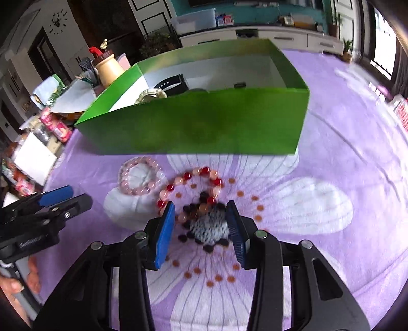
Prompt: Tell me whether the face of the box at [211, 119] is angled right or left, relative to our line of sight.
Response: Left

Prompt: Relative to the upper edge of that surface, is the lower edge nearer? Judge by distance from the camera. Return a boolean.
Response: False

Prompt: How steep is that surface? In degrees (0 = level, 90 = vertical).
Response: 89 degrees

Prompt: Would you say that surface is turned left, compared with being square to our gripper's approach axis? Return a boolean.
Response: True

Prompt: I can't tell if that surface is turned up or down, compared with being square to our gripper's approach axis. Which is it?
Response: Down

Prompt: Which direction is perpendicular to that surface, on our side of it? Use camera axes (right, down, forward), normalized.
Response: (-0.18, 0.84, -0.51)

